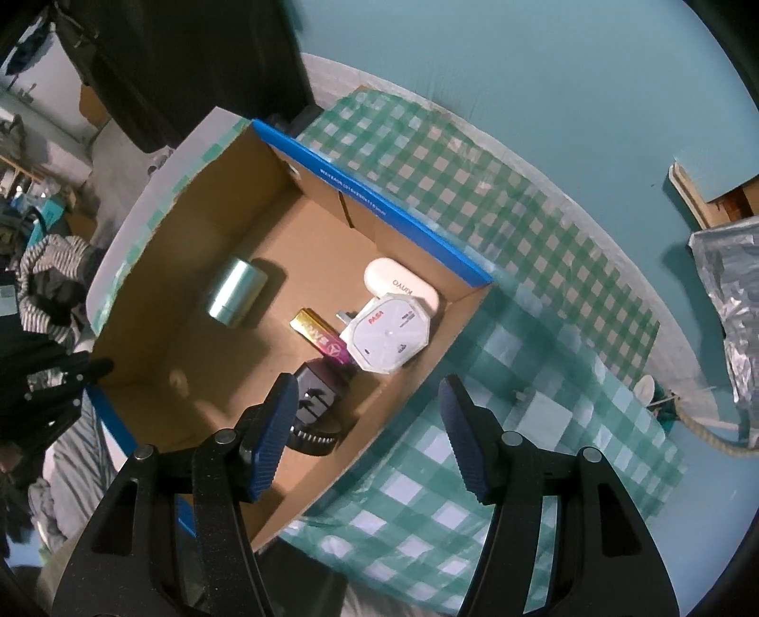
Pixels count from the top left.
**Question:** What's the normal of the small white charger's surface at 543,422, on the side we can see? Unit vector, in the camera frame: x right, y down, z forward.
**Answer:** [-0.02, -0.12, -0.99]

